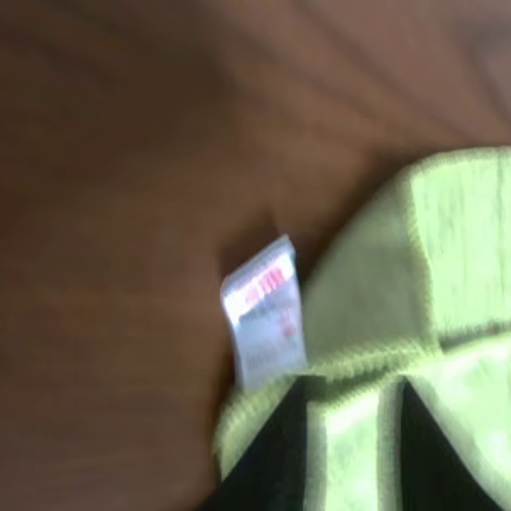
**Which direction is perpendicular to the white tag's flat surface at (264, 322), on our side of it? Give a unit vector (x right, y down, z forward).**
[0.41, 0.08, -0.91]

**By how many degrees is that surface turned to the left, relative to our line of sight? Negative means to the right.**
-26

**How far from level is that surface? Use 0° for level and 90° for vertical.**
10 degrees.

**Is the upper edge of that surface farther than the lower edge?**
No.

